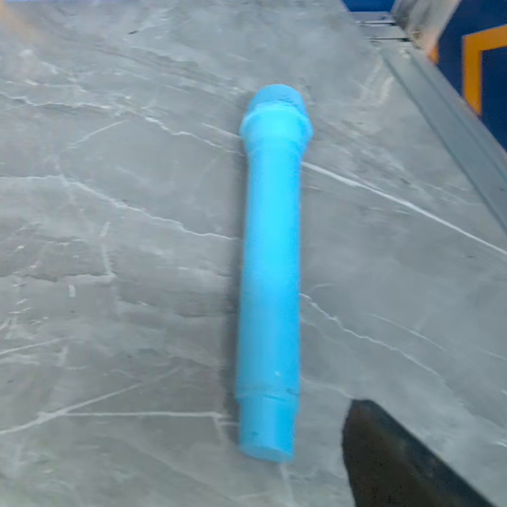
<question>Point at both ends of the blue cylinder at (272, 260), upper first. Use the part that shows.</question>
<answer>(278, 84) and (264, 459)</answer>
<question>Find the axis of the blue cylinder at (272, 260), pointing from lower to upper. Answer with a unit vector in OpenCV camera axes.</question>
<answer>(0.08, -0.86, 0.50)</answer>
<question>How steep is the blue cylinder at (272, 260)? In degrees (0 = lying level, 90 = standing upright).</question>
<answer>4°</answer>
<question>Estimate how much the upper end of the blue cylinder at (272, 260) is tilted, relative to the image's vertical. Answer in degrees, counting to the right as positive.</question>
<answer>2</answer>
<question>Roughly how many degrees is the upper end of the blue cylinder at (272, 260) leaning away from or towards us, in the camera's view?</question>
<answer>34° away from us</answer>
